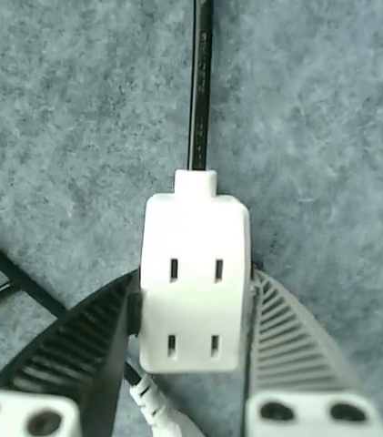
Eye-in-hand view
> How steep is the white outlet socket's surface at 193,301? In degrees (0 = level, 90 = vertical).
6°.
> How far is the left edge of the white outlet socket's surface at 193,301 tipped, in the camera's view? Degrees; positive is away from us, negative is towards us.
0
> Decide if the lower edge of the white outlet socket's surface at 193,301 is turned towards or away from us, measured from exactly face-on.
Away.
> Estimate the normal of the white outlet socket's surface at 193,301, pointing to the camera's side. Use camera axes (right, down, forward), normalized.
[0.00, 0.17, -0.99]
